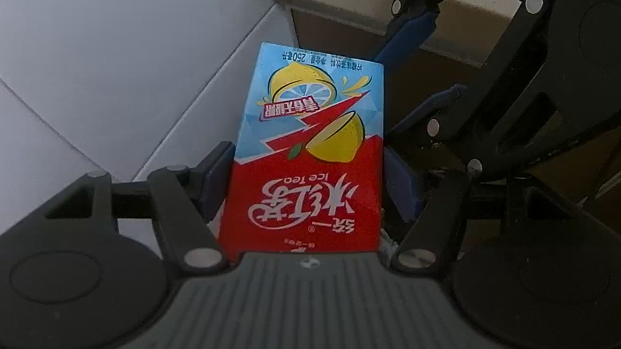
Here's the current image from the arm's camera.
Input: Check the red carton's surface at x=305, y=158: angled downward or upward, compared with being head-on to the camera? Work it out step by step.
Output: Normal (right, down, forward): x=0.01, y=-0.20, z=-0.98
Result: Upward
